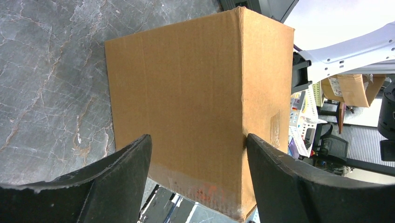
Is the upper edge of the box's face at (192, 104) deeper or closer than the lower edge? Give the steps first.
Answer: Normal (right, down, forward): (-0.65, 0.15, -0.75)
Result: Closer
